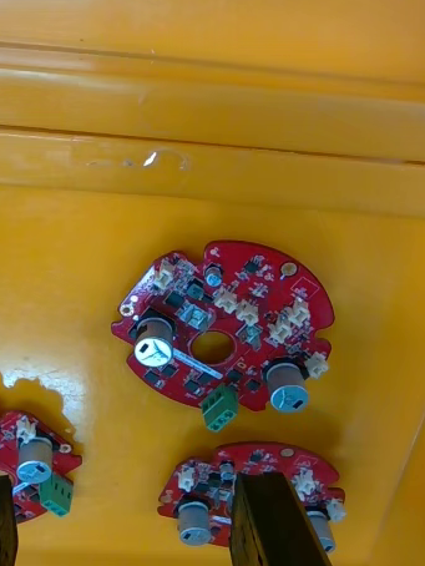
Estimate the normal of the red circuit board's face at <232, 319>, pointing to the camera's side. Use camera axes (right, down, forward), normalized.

(0.06, 0.54, -0.84)

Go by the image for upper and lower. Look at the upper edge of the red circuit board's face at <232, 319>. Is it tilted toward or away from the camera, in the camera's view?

toward the camera

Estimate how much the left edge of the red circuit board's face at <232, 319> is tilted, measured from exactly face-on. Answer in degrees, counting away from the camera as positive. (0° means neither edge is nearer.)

-6

